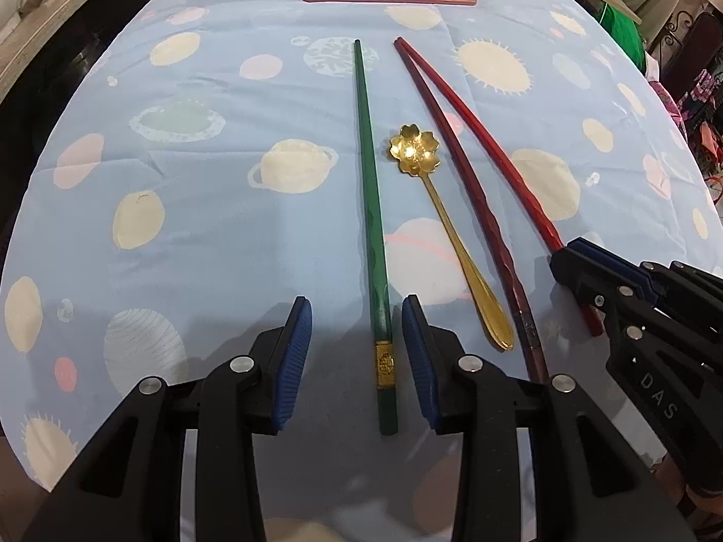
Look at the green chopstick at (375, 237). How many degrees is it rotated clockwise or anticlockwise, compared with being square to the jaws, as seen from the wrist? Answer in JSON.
{"direction": "anticlockwise", "degrees": 4}
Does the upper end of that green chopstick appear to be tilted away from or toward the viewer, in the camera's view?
Away.
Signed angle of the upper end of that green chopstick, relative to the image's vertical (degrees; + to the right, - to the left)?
-4
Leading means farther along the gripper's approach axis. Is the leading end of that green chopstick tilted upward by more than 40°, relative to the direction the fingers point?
Yep.
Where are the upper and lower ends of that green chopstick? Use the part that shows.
(356, 39) and (388, 435)
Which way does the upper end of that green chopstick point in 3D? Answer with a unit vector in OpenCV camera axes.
[-0.06, -0.96, 0.29]
